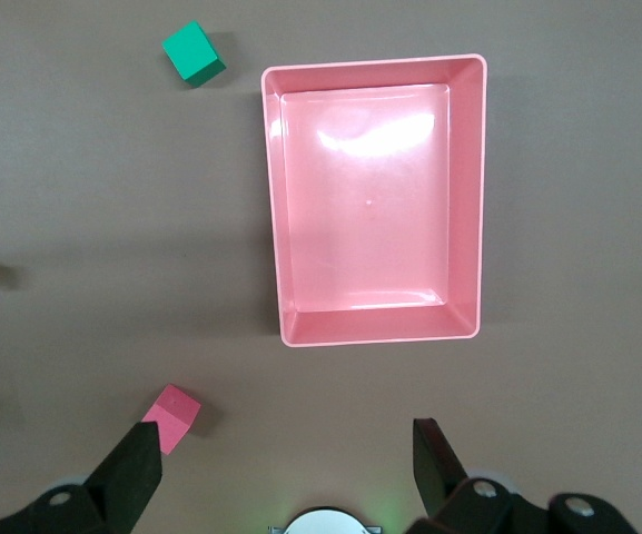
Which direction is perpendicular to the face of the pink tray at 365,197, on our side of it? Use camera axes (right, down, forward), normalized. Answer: x=-0.01, y=0.24, z=-0.97
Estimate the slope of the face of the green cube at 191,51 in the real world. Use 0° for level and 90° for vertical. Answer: 1 degree.
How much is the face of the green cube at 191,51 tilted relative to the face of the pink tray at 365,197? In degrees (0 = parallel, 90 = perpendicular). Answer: 1 degree.
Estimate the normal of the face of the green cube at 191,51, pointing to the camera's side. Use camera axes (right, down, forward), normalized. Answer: x=-0.01, y=0.26, z=-0.97
